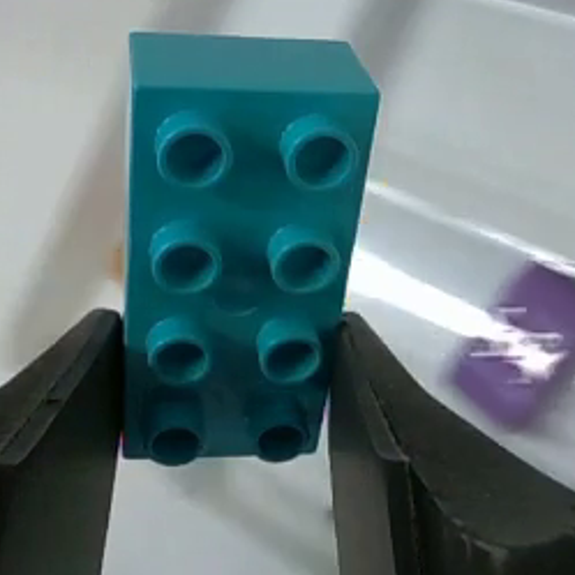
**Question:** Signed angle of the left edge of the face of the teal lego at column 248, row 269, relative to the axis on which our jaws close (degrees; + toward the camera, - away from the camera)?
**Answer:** 5

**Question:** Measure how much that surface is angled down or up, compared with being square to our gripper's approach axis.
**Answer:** 19° up

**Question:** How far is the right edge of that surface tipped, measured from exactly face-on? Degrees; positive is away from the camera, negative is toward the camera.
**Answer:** 4

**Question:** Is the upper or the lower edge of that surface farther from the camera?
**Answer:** the lower edge

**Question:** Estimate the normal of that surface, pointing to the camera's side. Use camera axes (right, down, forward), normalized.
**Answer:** x=0.10, y=0.57, z=-0.81

